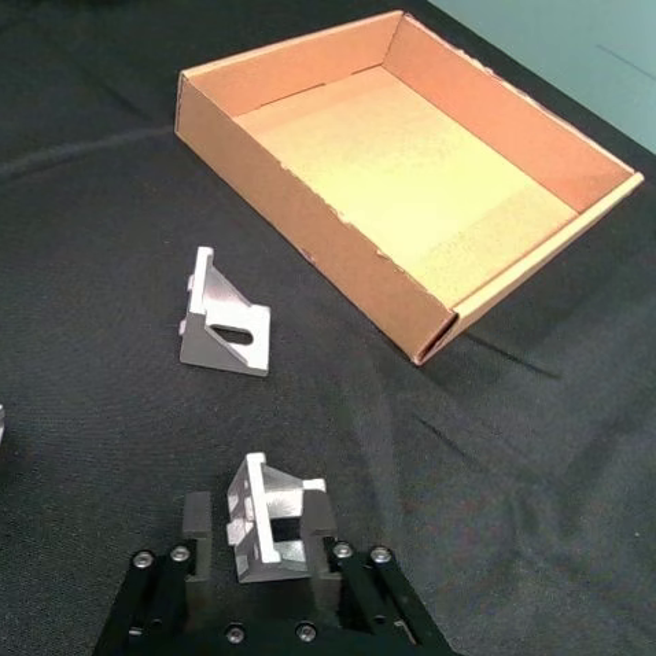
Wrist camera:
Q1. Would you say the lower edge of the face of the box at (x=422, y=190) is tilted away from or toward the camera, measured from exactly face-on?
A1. toward

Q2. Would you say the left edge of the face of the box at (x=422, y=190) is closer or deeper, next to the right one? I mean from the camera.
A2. closer

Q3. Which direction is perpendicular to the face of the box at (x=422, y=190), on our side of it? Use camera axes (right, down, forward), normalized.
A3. x=0.34, y=-0.55, z=-0.76

